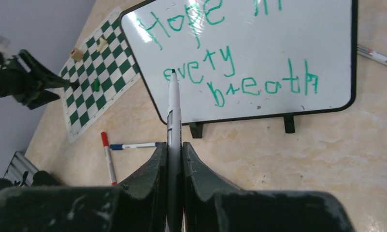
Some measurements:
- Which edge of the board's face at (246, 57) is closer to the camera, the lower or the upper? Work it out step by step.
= Normal (right, down, forward): x=-0.33, y=0.55, z=-0.77
Result: upper
